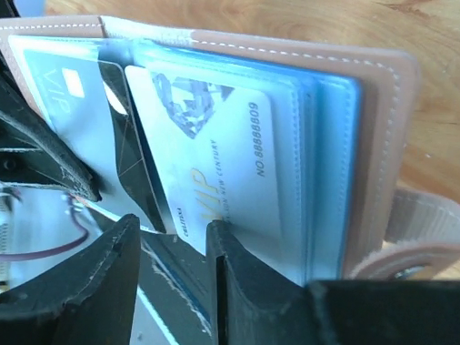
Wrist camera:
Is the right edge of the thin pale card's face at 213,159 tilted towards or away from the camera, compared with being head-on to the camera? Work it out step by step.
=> Normal (right, down, forward): [-0.55, 0.51, -0.66]
Result: towards
